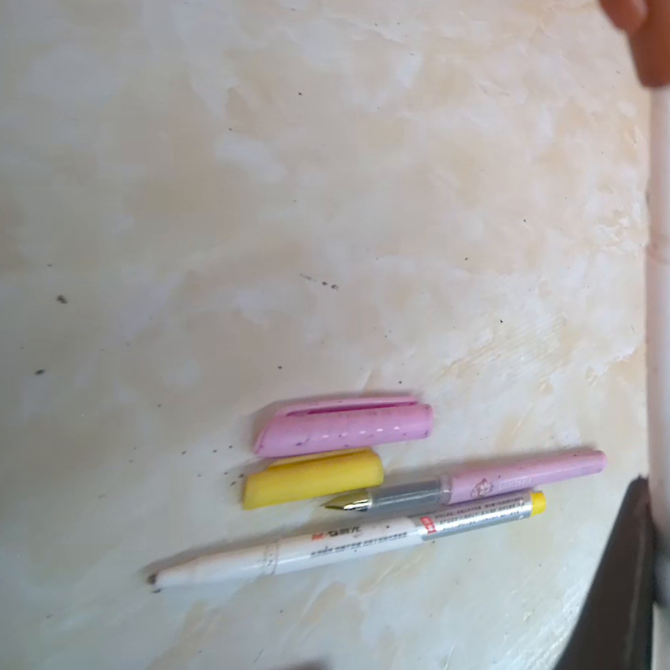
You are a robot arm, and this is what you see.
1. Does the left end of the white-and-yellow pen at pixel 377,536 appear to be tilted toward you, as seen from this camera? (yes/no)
Yes
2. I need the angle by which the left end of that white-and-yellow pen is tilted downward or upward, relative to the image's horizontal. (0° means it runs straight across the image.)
12° down
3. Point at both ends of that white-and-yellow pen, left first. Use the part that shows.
146,585 and 543,501
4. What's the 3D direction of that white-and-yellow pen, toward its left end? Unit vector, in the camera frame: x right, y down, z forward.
[-0.99, -0.08, -0.10]
